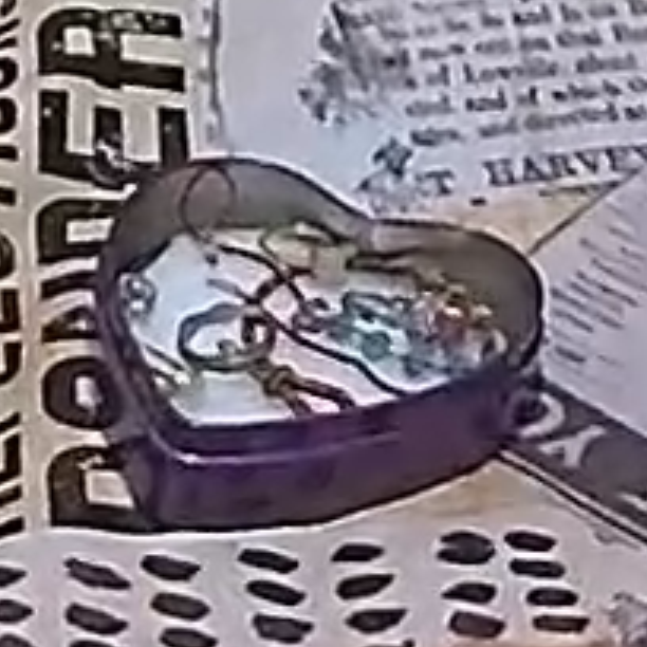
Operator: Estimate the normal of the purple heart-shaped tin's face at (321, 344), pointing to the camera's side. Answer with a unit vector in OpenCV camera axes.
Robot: [0.12, -0.70, -0.70]
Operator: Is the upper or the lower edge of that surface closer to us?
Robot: Lower
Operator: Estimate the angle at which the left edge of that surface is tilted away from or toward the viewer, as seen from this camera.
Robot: Toward by 9°
